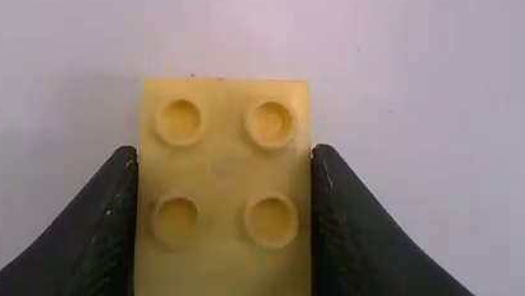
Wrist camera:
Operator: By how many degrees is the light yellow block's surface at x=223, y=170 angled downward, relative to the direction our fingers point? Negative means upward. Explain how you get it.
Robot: Normal (right, down, forward): x=0.07, y=-0.01, z=-1.00
Fingers: x=-0.07, y=-0.68, z=0.73
Result: -44
